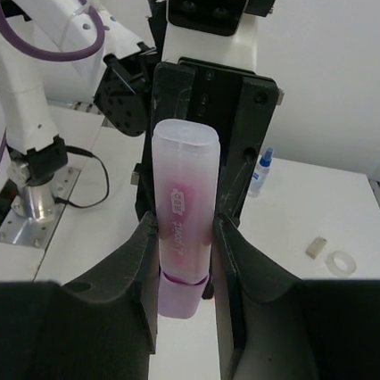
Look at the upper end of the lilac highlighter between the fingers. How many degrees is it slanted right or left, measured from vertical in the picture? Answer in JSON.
{"direction": "right", "degrees": 2}
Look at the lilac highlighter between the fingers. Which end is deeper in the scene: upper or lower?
Lower.
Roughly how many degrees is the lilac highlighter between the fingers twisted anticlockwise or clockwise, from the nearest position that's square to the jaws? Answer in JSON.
{"direction": "clockwise", "degrees": 3}
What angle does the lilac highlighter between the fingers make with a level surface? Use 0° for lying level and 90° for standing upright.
77 deg.
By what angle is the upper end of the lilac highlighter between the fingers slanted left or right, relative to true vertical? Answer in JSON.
{"direction": "left", "degrees": 11}
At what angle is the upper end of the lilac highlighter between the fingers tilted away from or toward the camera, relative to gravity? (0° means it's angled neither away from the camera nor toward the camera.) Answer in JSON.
{"direction": "away", "degrees": 8}
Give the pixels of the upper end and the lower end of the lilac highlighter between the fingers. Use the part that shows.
(189, 119) and (181, 318)
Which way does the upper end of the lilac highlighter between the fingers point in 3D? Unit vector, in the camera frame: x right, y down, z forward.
[0.04, -0.79, -0.62]
